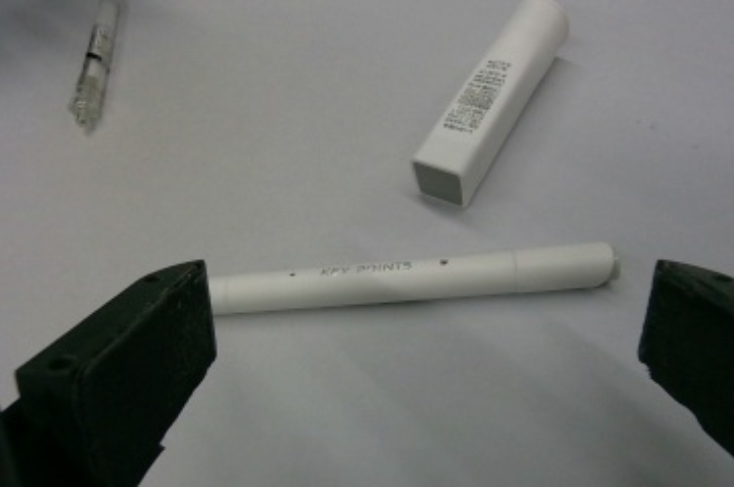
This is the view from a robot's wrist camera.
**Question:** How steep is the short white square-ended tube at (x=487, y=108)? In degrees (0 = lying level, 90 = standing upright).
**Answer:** 2°

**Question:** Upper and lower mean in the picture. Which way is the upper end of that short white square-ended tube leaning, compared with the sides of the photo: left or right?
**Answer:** right

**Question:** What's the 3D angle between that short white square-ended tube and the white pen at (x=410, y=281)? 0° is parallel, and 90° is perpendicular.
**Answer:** 57°

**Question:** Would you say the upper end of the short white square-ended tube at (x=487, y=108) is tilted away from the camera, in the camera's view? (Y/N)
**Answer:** Y

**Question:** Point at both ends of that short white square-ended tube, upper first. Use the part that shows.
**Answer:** (x=560, y=3) and (x=426, y=196)

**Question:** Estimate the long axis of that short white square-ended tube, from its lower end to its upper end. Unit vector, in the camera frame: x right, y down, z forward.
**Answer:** [0.56, -0.78, 0.29]

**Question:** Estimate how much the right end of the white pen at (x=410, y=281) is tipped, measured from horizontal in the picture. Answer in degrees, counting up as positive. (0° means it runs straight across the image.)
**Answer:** 5

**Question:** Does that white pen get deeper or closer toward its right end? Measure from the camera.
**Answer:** closer

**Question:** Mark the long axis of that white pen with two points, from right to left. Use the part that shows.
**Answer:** (x=618, y=263) and (x=210, y=297)

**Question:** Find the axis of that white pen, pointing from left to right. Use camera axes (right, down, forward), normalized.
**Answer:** [0.97, -0.10, -0.23]

